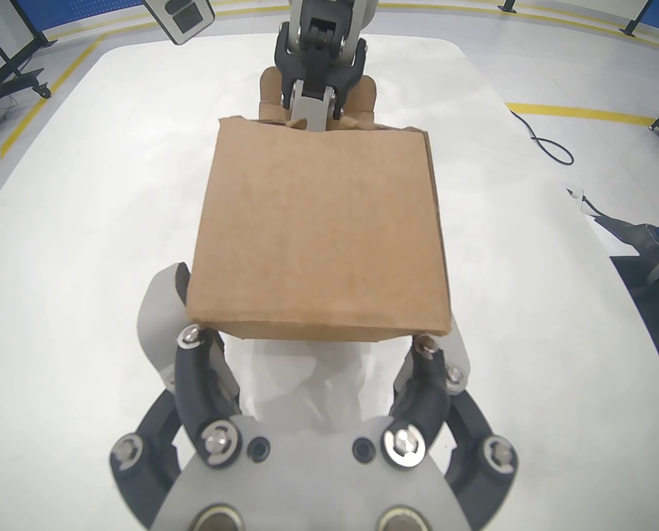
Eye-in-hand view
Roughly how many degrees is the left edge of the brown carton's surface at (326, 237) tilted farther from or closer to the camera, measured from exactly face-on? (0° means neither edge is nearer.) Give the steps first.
Normal (right, down, forward): [0.09, -0.28, -0.96]
Result: closer to the camera by 4 degrees

